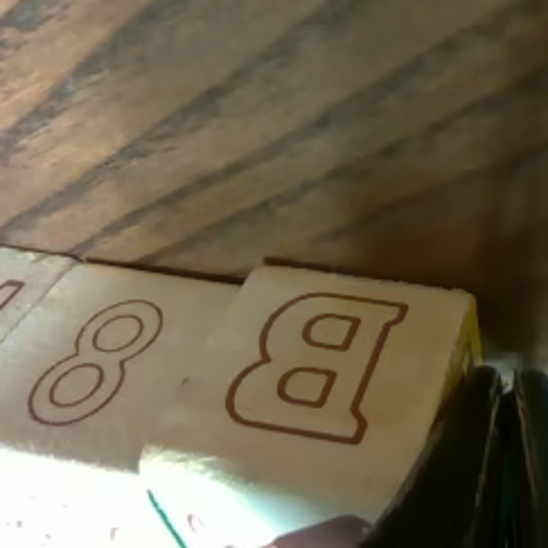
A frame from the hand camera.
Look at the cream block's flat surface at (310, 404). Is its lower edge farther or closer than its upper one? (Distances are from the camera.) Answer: closer
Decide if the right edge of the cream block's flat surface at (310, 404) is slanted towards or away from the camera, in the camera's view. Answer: towards
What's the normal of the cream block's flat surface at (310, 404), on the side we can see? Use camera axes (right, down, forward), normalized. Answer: (-0.27, -0.62, -0.74)
